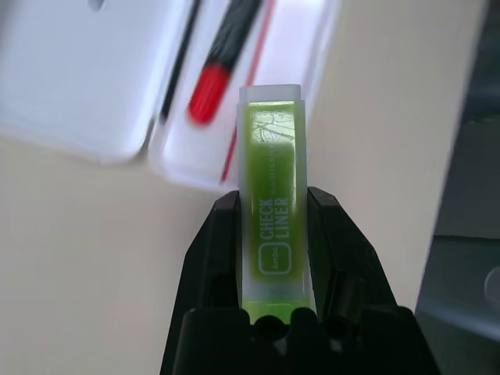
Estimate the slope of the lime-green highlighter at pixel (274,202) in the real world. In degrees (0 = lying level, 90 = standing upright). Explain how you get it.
Ends: lower (279,323); upper (269,85)
Axis, upper to lower (right, down, forward): x=0.04, y=1.00, z=0.00
Up: x=-0.16, y=-0.13, z=-0.98
Result: 7°
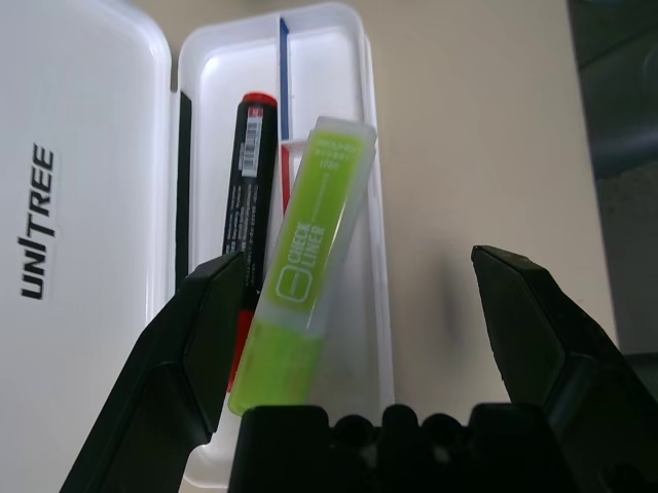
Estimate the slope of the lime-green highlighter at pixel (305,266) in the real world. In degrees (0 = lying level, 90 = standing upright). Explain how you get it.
Ends: upper (348,118); lower (260,421)
Axis, lower to upper (right, down, forward): x=0.27, y=-0.96, z=0.08
Up: x=-0.15, y=-0.17, z=-0.97
Result: 2°
